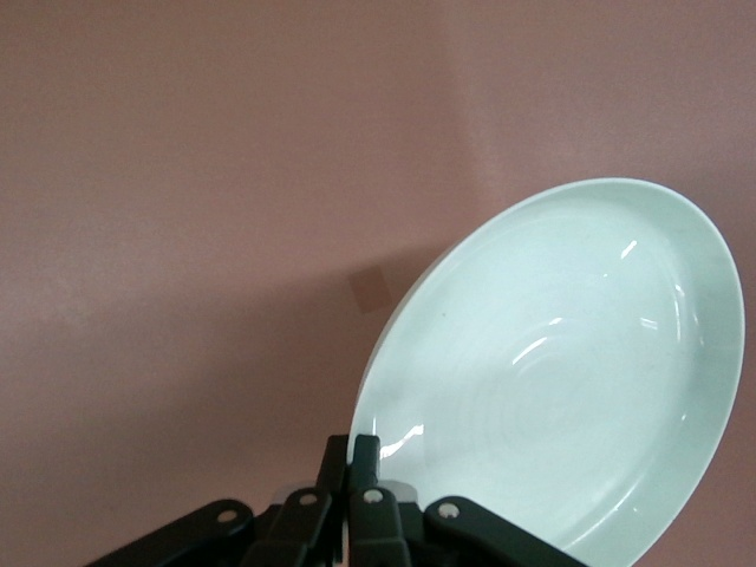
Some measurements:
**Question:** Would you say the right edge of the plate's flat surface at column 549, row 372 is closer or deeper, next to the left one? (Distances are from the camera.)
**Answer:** deeper

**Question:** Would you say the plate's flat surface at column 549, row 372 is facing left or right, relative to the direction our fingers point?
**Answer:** right

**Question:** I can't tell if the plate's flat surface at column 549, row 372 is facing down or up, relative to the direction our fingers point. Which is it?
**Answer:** down

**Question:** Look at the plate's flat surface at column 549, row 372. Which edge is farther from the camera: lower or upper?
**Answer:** the lower edge

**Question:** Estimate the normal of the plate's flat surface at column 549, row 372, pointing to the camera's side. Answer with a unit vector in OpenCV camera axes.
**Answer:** x=0.28, y=0.30, z=-0.91

